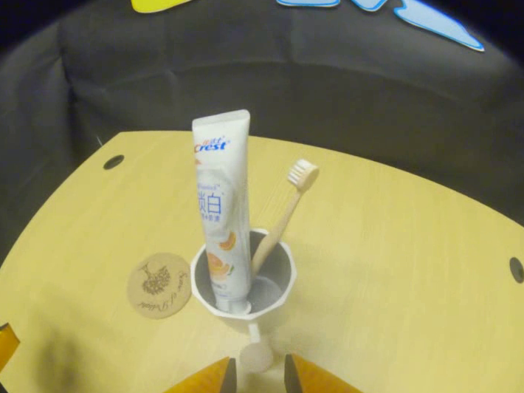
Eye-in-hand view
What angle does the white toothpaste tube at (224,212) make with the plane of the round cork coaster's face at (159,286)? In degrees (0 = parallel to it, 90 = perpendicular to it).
52°
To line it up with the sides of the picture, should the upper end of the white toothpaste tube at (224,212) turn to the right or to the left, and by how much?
Turn it 6° to the right
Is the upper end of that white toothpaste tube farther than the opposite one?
No
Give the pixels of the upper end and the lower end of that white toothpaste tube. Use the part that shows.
(216,110) and (237,314)
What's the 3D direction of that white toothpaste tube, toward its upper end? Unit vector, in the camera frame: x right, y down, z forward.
(-0.04, -0.99, -0.14)
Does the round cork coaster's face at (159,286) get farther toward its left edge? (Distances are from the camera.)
Yes
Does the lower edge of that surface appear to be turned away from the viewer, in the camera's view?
No
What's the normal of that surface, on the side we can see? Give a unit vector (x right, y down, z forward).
(-0.07, -0.70, -0.71)
